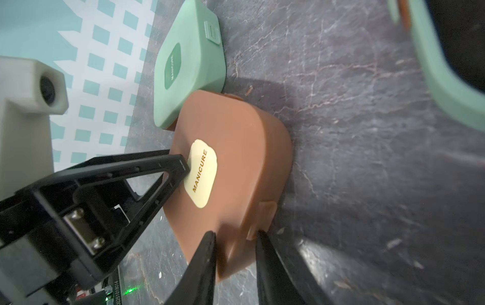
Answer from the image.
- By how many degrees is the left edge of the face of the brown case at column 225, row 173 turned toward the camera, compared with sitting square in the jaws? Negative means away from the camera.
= -45
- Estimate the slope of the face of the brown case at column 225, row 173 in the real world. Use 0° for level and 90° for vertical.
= 1°.
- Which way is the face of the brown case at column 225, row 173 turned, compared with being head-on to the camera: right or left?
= Left.
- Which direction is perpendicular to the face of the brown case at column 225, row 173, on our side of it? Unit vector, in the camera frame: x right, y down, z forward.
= x=-0.69, y=-0.13, z=-0.71
